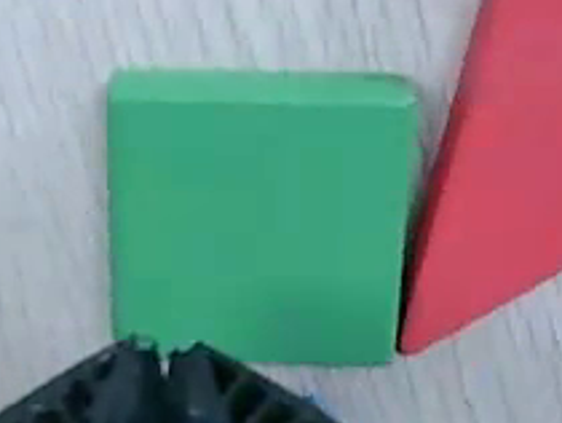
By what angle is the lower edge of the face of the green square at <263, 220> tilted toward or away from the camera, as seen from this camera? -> Away by 25 degrees
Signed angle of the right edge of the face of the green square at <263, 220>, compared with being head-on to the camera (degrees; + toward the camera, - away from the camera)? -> 1
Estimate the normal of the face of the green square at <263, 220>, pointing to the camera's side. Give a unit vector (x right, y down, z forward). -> (0.00, 0.41, -0.91)
